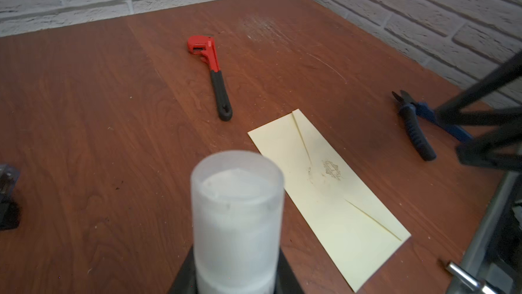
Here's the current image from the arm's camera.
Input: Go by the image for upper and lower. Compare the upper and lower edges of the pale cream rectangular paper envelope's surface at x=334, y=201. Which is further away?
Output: The upper edge
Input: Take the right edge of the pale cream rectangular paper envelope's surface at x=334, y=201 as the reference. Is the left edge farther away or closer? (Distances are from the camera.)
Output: Closer
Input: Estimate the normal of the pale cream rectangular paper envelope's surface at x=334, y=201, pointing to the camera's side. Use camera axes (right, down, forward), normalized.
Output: [0.22, -0.53, -0.82]
